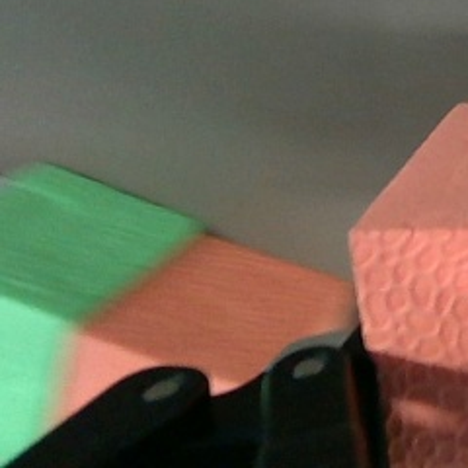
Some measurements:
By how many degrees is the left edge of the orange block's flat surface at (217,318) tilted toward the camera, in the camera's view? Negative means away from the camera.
6
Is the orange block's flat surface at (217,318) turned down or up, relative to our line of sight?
up
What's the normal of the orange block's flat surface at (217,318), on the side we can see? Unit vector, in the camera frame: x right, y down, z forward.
x=0.09, y=-0.81, z=-0.58
